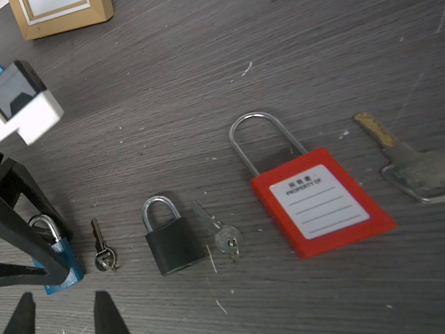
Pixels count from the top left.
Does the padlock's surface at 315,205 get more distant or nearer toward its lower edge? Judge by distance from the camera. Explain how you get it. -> Normal (right, down, forward): (-0.09, -0.33, -0.94)
Result: Nearer.
